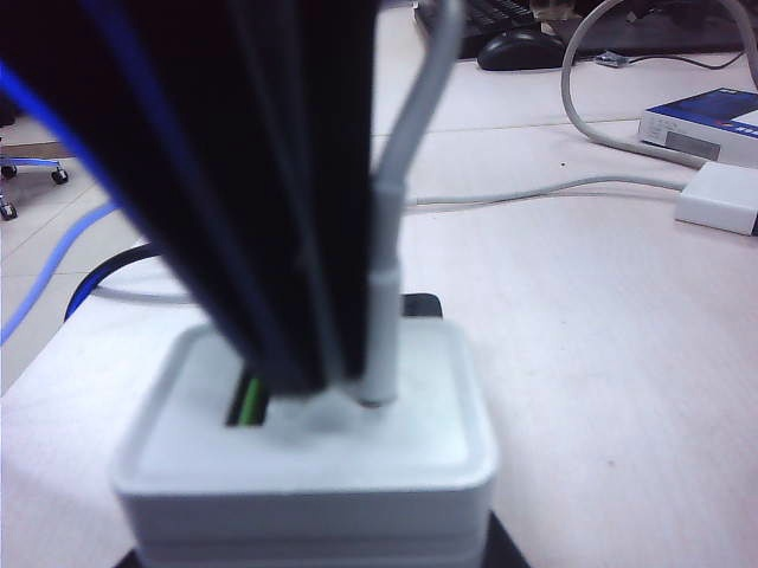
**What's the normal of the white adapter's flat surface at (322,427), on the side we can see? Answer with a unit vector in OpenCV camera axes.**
(0.01, -0.80, -0.60)

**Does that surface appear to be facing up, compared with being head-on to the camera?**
Yes

